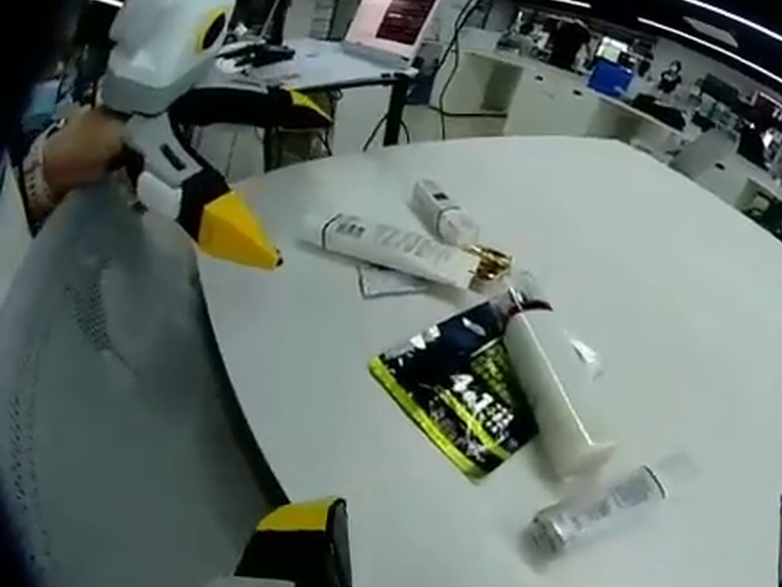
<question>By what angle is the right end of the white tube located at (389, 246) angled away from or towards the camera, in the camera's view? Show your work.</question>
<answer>Ends: right (476, 274); left (303, 220)
Axis, left to right (right, down, forward): [0.92, 0.30, -0.24]
Result: 17° towards</answer>
